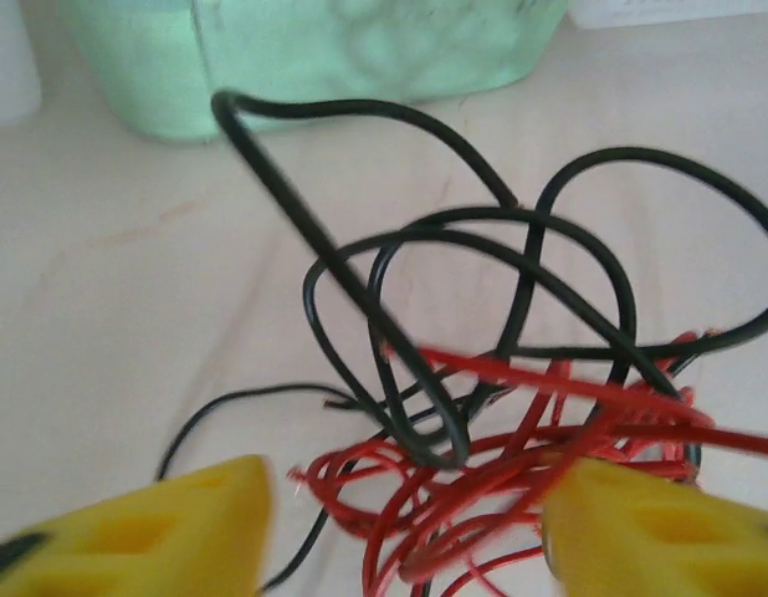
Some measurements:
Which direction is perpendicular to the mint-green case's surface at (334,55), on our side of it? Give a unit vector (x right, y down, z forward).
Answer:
x=0.34, y=0.90, z=-0.28
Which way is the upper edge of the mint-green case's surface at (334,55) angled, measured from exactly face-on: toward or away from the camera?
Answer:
Toward the camera
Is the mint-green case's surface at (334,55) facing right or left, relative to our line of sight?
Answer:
Right
